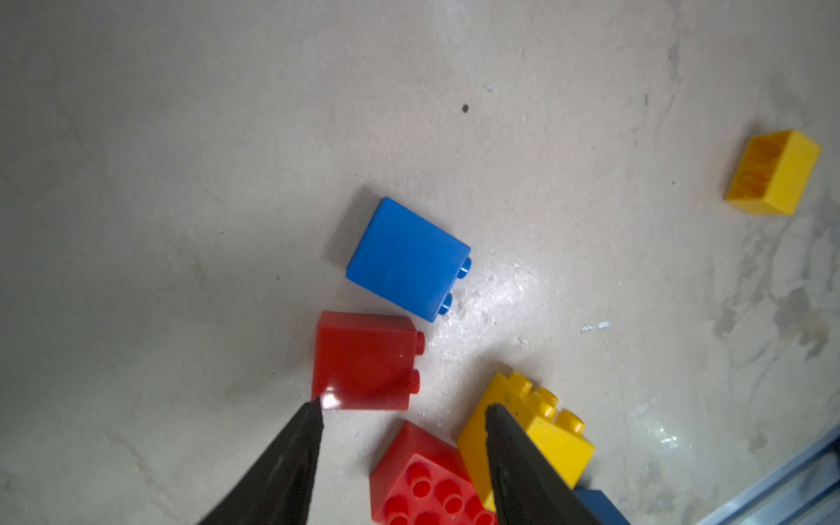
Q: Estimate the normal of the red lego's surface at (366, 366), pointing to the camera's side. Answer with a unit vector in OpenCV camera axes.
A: (0.21, 0.16, -0.96)
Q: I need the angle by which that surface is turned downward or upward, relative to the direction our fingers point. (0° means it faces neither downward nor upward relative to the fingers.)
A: Up by 19°
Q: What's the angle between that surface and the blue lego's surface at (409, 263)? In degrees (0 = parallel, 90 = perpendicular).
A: 1°
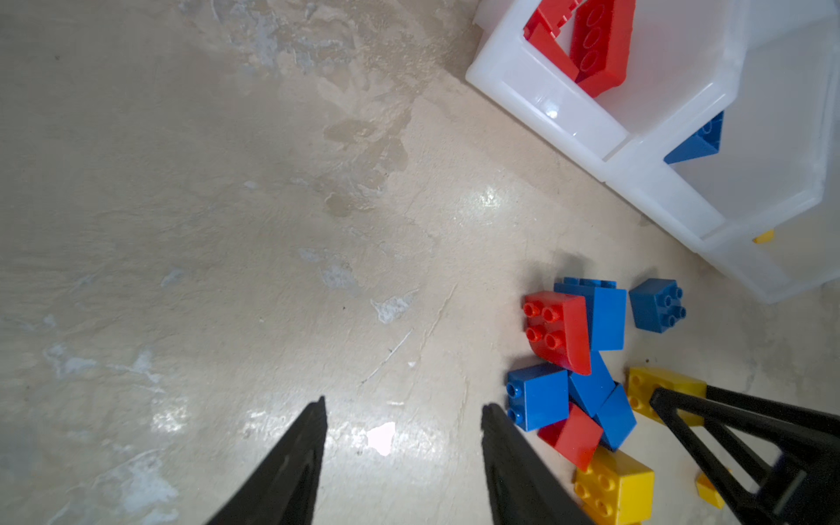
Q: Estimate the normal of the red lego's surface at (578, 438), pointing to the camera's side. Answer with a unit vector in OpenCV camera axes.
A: (0.37, 0.04, -0.93)
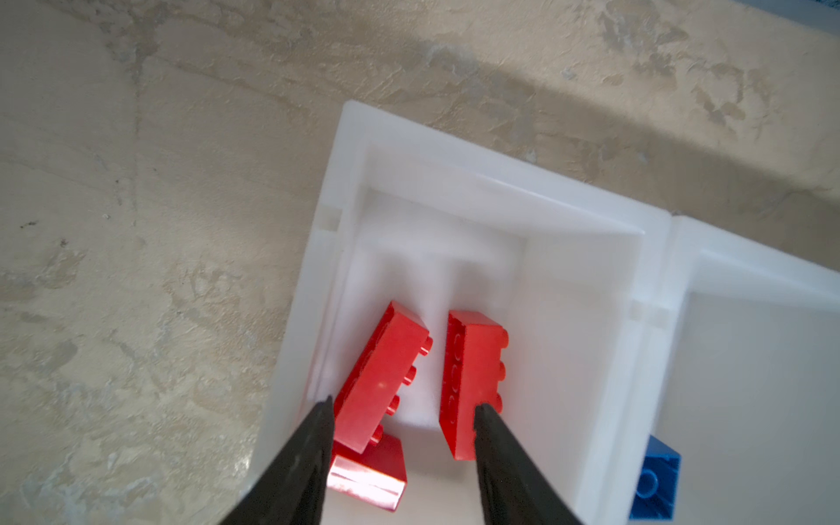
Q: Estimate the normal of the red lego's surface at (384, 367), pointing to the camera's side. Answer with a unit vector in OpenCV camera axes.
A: (0.14, 0.01, -0.99)
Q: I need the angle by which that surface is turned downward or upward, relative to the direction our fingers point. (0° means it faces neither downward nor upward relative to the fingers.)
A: Up by 28°
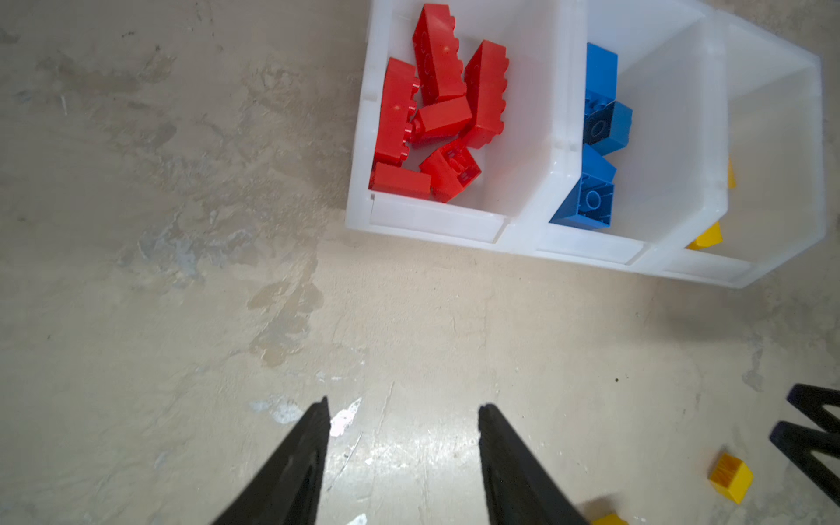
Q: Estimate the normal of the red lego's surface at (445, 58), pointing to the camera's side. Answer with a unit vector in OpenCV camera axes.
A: (0.30, -0.10, -0.95)
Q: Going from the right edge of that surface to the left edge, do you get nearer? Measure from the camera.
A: Yes
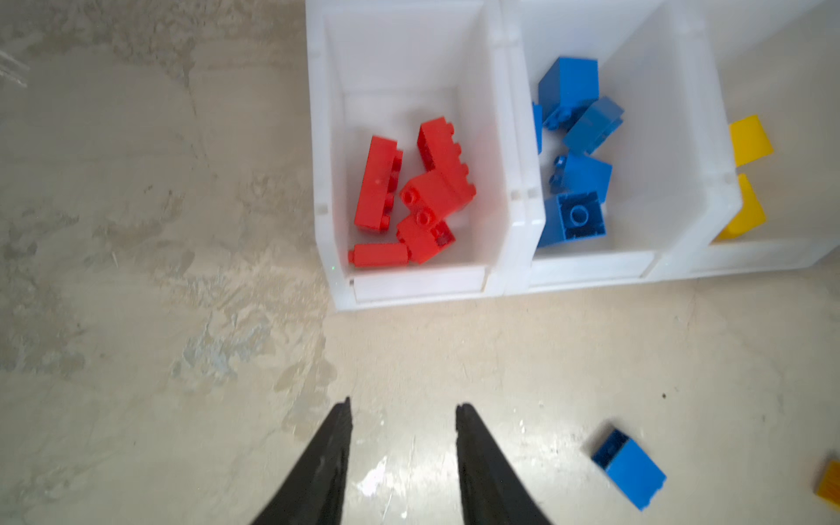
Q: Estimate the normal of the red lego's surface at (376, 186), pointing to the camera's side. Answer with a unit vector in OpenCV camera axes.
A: (0.05, -0.08, -1.00)
